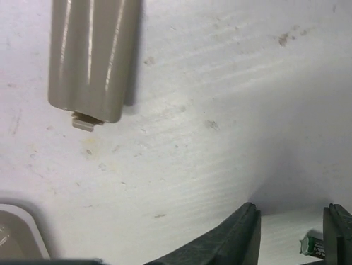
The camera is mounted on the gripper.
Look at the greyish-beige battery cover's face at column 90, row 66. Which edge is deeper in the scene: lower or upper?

lower

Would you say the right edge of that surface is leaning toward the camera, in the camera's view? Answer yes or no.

yes

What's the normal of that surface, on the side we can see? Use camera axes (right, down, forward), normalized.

(-0.32, 0.30, -0.90)

